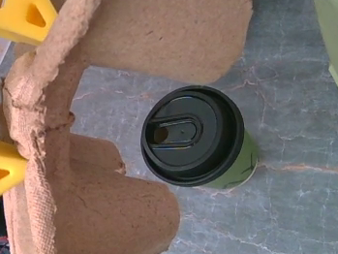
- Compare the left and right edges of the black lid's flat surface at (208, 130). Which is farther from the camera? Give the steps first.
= Normal (right, down, forward): (-0.39, -0.29, -0.87)
Result: Left.
